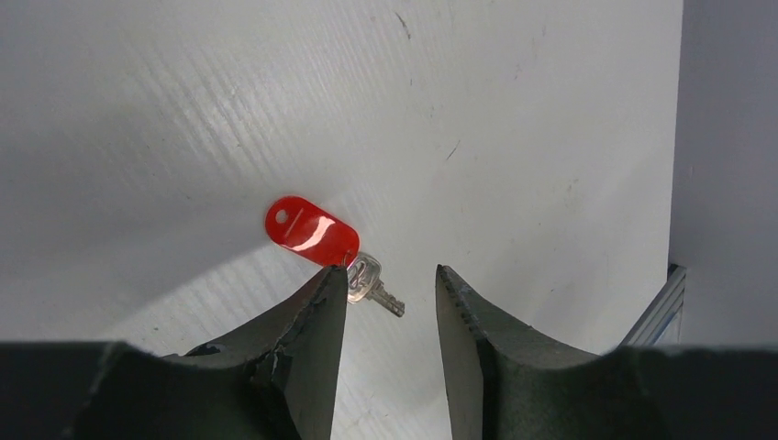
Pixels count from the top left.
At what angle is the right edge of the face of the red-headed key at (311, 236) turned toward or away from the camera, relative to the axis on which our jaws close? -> Away from the camera by 34°
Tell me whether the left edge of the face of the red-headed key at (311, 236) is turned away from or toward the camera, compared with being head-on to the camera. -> Toward the camera
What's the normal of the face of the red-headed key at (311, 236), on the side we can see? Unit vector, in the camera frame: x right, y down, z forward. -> (0.54, 0.24, -0.80)
